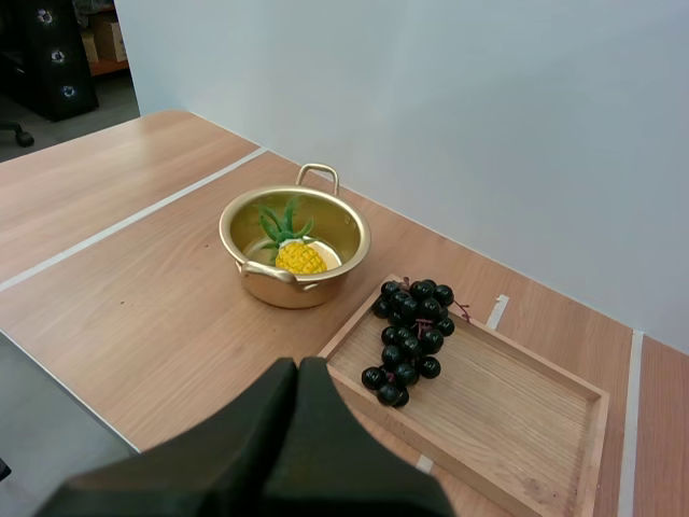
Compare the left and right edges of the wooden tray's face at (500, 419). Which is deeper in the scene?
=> The right edge
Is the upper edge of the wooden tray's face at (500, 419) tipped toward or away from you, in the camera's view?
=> Away from me
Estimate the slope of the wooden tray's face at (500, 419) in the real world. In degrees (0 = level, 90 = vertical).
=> 1°
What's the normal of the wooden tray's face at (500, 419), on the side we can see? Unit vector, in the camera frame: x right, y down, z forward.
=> x=0.15, y=-0.73, z=-0.67
